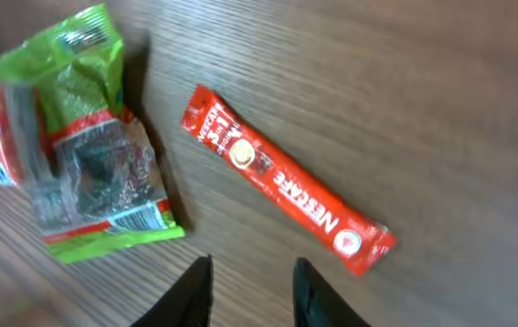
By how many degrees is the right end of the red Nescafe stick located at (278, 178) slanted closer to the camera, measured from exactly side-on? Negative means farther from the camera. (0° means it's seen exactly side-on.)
7

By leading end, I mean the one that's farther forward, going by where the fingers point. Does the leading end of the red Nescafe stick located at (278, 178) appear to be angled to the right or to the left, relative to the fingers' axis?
To the left

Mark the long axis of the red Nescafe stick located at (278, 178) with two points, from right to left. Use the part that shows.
(377, 263) and (187, 99)

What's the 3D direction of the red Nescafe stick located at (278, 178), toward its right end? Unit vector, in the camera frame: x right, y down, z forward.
(0.74, 0.64, -0.19)

